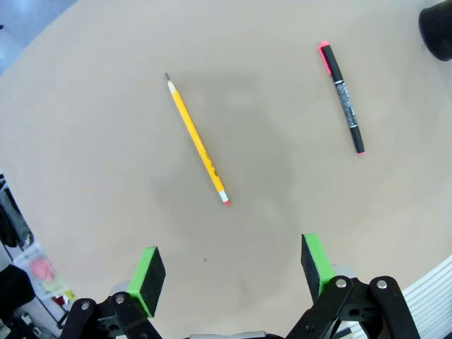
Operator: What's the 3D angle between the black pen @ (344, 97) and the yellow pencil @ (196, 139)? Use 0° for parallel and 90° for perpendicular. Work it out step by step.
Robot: Ends: upper (322, 41); lower (361, 154)
Axis, lower to upper (right, down, forward): x=-0.38, y=-0.91, z=-0.17
Other ends: upper (165, 73); lower (228, 205)
Other axis, lower to upper: x=-0.42, y=-0.89, z=-0.15
Result: 3°
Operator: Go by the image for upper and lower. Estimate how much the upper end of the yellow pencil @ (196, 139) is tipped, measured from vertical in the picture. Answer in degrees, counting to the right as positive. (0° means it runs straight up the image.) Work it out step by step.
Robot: Ends: upper (165, 73); lower (228, 205)
Result: -26
